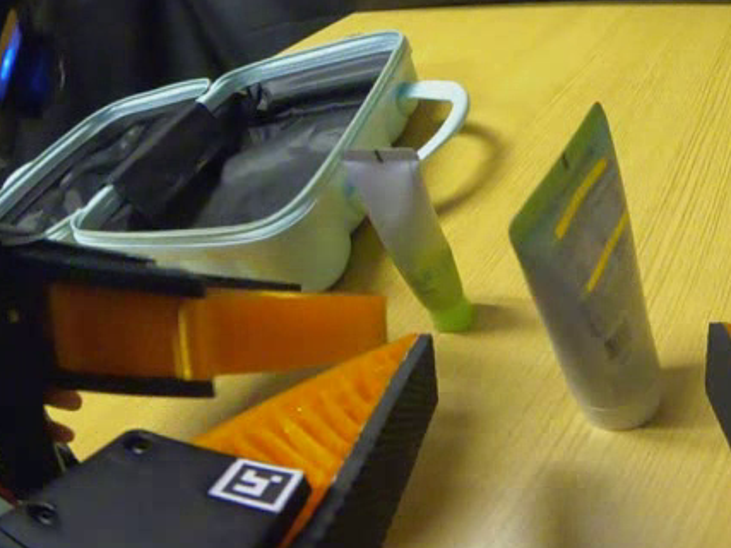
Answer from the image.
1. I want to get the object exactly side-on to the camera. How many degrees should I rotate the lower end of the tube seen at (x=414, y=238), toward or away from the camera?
Turn it toward the camera by 39 degrees
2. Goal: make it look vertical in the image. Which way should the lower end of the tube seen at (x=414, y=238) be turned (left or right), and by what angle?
Turn it left by 24 degrees
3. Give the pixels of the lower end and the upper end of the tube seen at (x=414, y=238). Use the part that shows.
(x=458, y=332) and (x=375, y=142)
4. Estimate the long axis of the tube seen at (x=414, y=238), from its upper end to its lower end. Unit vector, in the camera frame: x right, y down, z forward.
[0.33, 0.70, 0.63]
